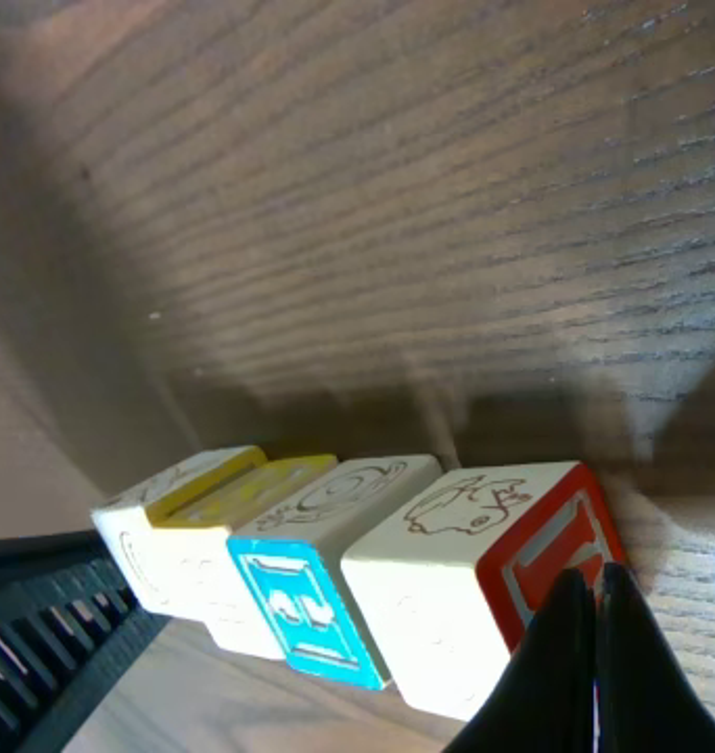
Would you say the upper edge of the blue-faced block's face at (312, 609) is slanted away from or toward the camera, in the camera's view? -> Toward.
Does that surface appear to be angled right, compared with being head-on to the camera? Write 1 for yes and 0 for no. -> 0
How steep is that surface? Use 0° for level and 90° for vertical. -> 3 degrees.
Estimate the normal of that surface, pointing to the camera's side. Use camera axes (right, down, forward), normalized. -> (-0.73, 0.33, -0.60)
